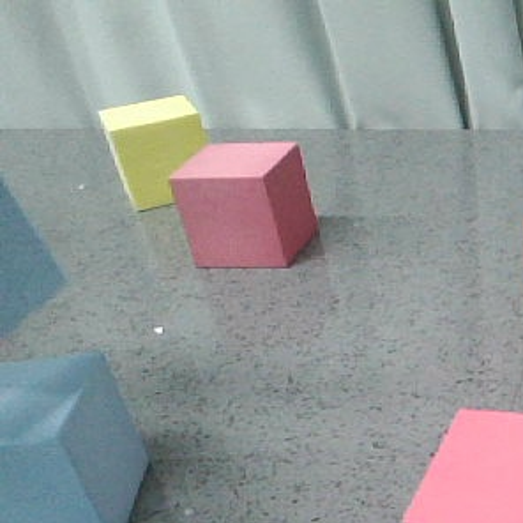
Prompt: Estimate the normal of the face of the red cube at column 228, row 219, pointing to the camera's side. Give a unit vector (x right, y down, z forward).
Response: x=-0.37, y=0.46, z=-0.81

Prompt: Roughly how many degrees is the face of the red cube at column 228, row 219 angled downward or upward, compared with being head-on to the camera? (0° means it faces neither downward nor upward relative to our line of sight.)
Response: down by 28°

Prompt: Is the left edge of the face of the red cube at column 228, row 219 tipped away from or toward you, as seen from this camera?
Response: away

